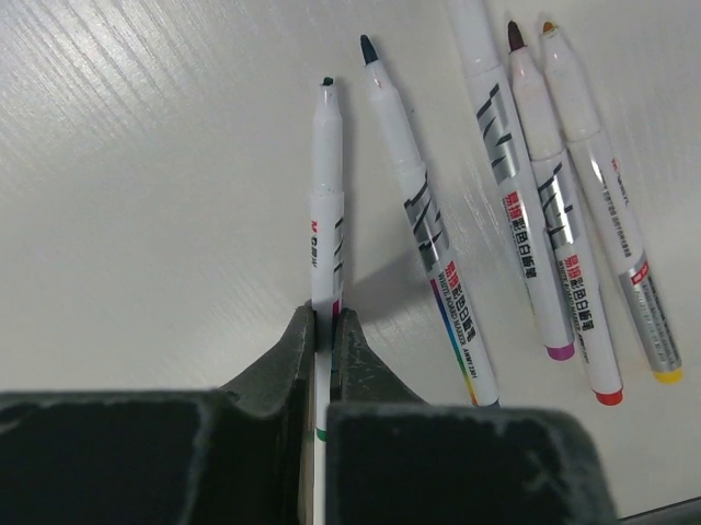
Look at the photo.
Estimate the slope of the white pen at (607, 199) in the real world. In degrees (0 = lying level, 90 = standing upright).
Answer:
3 degrees
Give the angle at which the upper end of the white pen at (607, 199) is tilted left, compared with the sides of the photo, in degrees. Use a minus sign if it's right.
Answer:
20
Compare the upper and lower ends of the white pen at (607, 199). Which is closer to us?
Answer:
upper
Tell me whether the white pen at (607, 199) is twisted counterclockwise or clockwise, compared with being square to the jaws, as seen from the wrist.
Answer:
counterclockwise
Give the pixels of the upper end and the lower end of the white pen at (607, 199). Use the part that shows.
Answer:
(544, 23) and (671, 382)
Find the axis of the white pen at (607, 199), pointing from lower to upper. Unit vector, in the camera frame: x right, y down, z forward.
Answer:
x=-0.50, y=-0.80, z=-0.33
